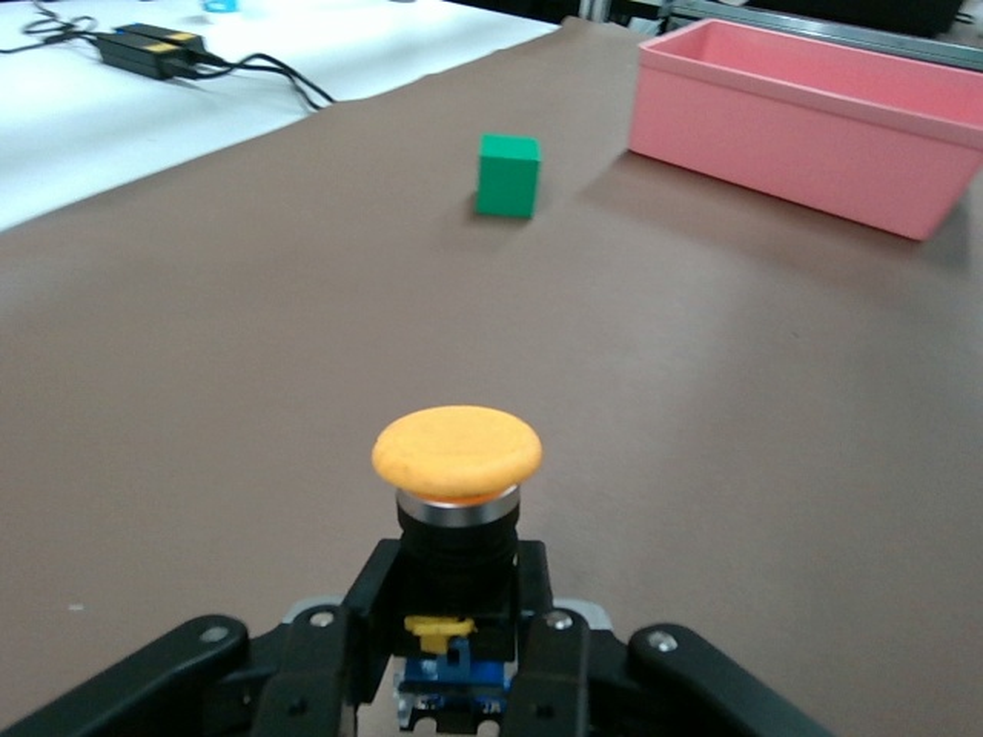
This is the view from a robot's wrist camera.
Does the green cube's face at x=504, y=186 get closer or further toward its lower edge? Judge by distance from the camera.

Further

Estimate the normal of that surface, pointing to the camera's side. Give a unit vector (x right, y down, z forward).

(-0.05, 0.68, -0.73)

